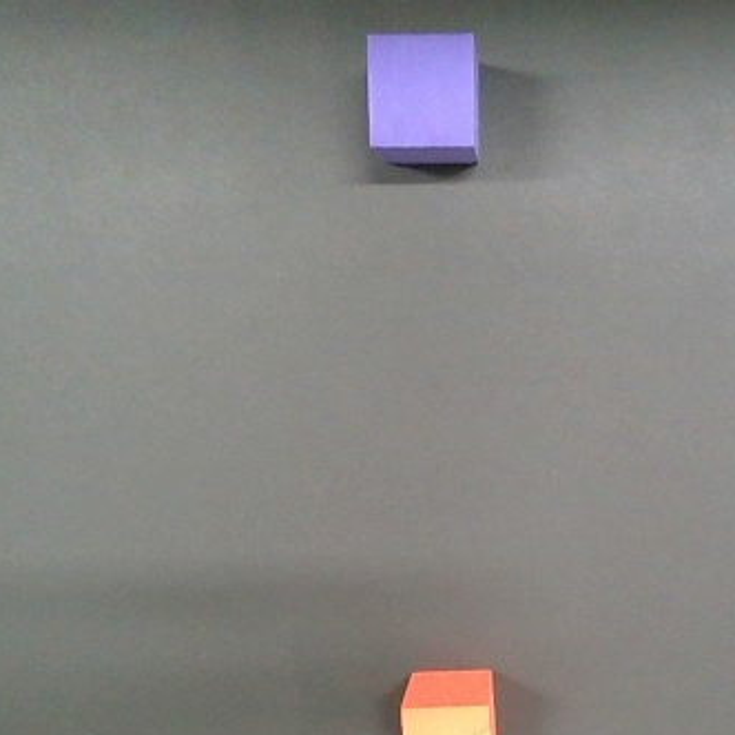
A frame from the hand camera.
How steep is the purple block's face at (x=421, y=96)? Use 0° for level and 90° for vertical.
1°
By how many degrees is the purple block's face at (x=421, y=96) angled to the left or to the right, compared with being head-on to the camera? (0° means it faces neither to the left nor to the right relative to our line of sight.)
Left by 6°
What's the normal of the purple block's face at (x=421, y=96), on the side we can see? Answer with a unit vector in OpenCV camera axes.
(-0.16, 0.07, -0.98)
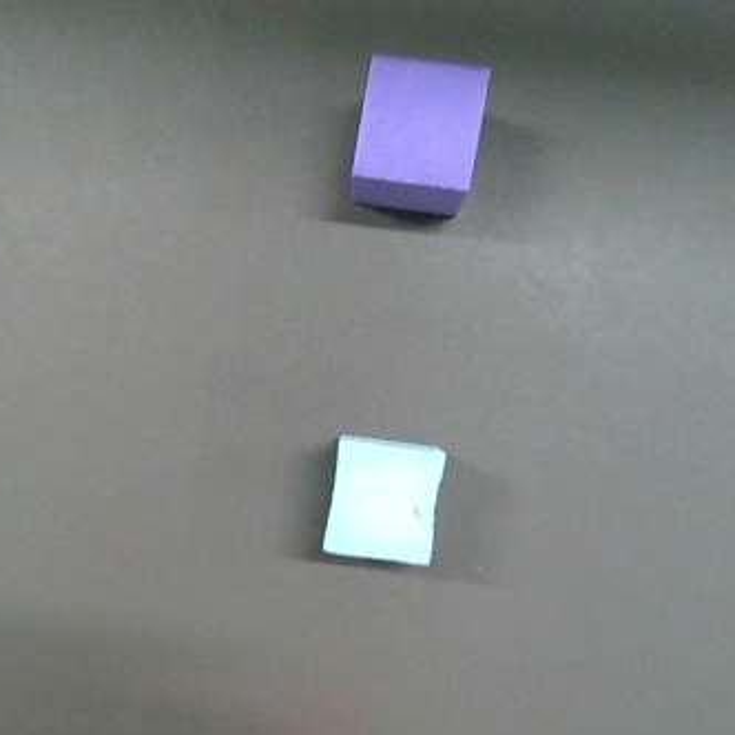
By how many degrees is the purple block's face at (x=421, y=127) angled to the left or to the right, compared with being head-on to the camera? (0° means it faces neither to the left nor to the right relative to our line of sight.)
Right by 5°
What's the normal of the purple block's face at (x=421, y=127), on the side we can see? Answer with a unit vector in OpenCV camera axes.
(0.03, -0.05, -1.00)
